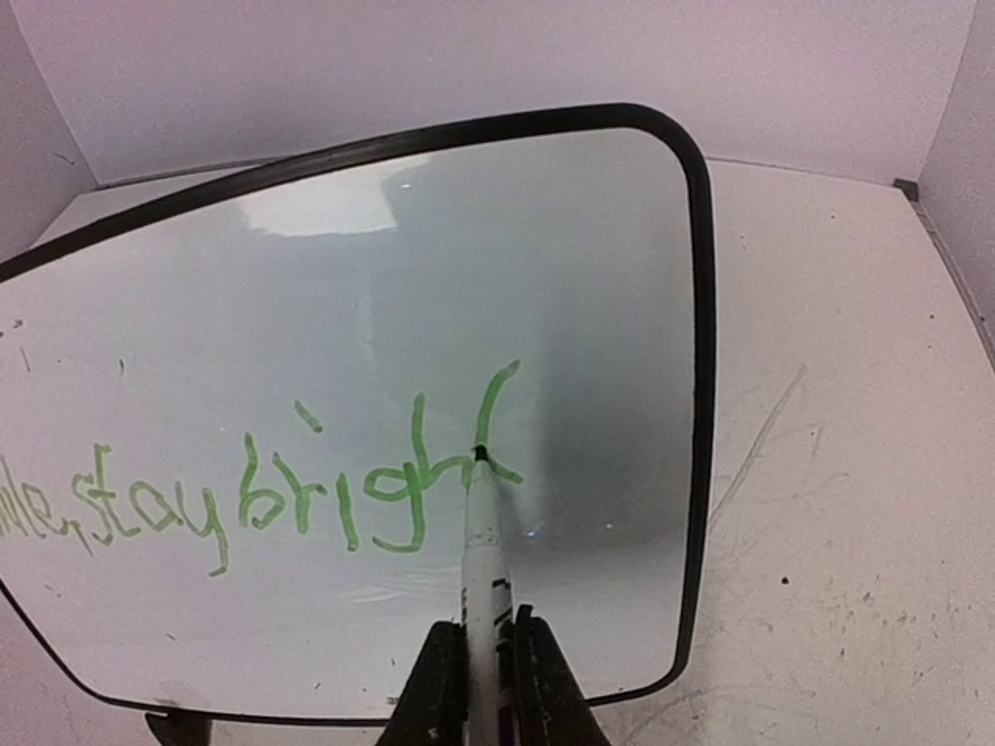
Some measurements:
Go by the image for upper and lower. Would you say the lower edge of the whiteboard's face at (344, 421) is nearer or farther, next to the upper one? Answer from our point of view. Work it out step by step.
Normal (right, down, forward): [0.03, 0.37, -0.93]
Result: farther
